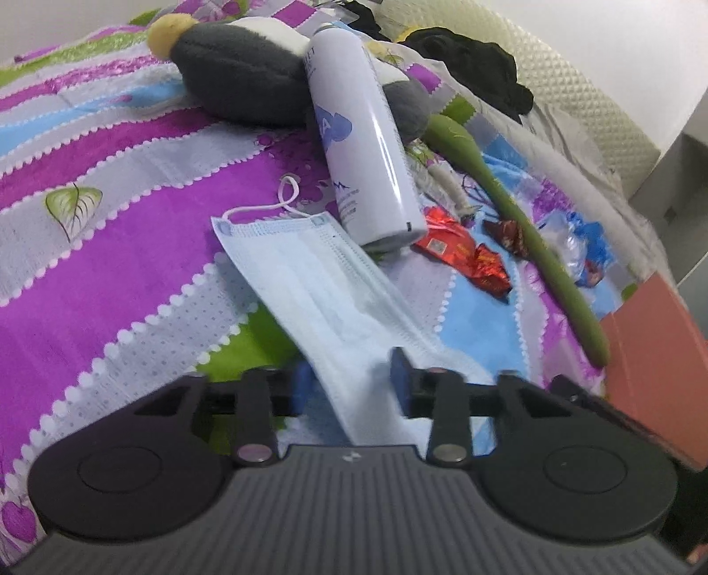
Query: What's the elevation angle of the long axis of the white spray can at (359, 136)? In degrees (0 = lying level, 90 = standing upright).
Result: 26 degrees
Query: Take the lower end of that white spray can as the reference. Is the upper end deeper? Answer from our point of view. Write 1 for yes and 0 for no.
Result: 1
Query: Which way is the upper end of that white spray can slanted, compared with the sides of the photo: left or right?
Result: left
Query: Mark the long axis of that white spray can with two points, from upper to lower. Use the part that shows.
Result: (325, 26) and (390, 249)
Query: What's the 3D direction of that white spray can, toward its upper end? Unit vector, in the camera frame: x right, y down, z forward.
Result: (-0.22, -0.97, 0.11)
